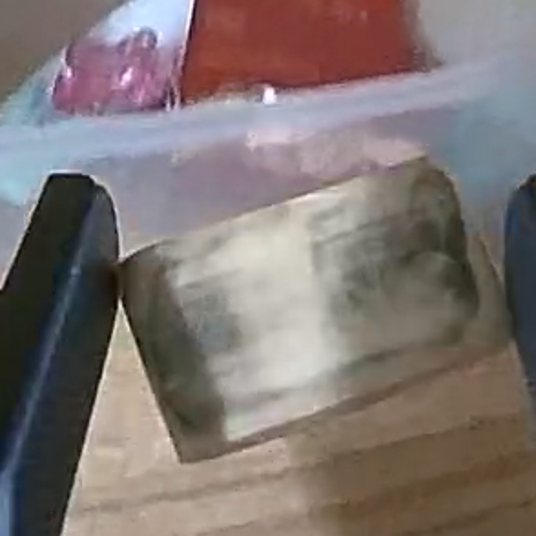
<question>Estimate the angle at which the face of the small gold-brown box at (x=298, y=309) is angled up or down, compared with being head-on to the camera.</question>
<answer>Up by 14 degrees.</answer>
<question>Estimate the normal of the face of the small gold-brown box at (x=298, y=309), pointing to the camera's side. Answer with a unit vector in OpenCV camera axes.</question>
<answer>[0.03, -0.27, -0.96]</answer>
